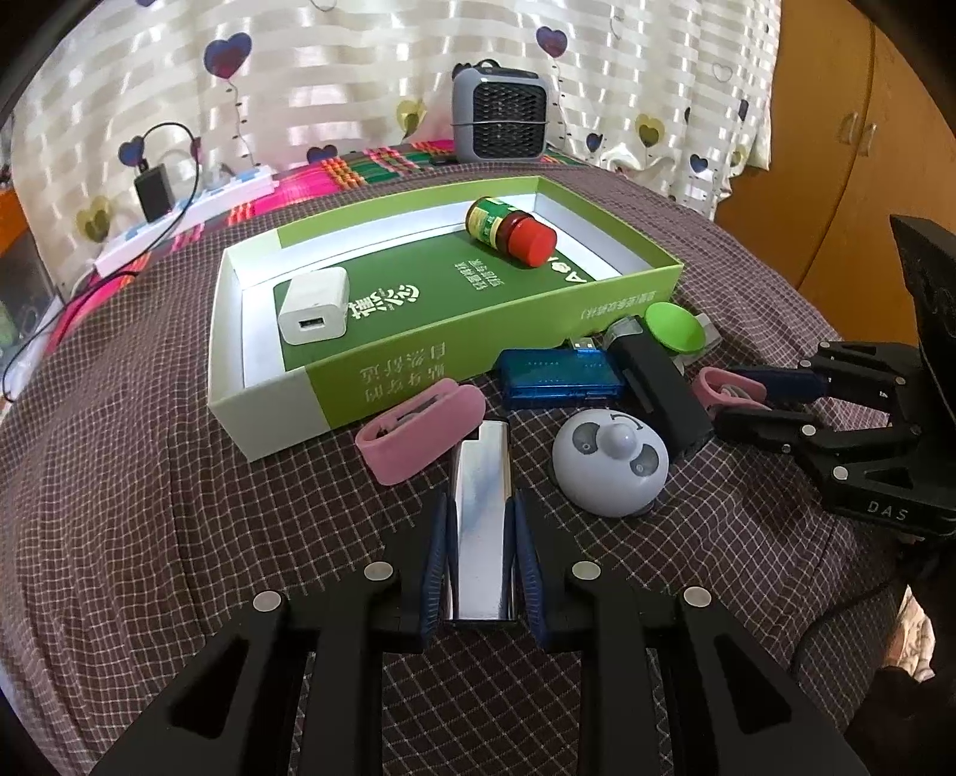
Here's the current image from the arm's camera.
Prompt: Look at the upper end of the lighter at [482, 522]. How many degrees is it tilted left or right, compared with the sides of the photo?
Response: 1 degree right

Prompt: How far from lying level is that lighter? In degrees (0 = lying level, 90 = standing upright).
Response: 1 degree

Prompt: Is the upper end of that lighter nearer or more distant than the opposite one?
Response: more distant

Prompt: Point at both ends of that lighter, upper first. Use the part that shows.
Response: [483, 418] and [480, 625]

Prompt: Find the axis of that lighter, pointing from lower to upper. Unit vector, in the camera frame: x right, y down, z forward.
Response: x=0.02, y=-0.78, z=0.63

